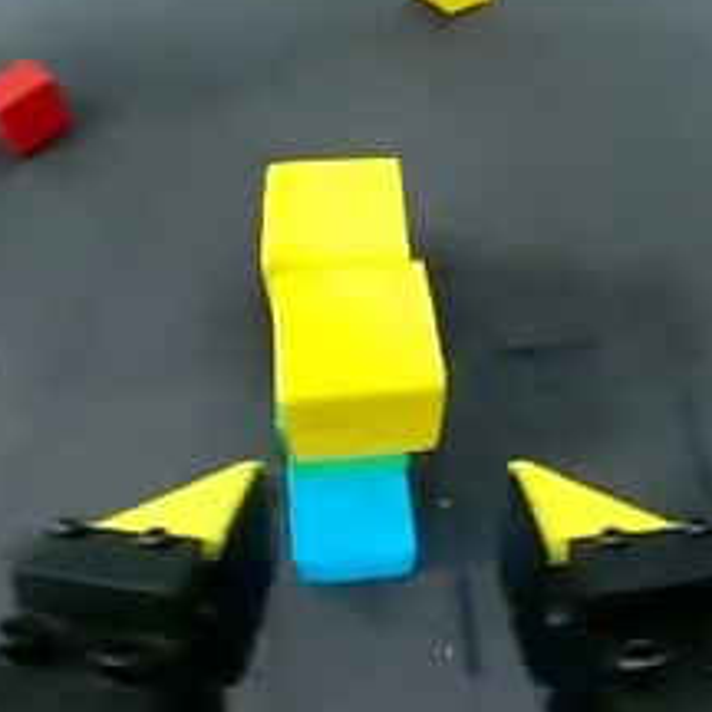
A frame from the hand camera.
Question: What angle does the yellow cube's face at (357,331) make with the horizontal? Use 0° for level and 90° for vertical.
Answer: 4 degrees.

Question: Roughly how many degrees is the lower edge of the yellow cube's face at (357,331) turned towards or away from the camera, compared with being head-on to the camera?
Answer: 29 degrees towards.

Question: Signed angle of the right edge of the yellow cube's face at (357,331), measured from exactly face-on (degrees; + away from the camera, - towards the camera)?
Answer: -3

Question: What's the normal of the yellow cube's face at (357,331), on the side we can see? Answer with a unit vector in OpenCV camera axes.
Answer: [-0.05, -0.45, -0.89]

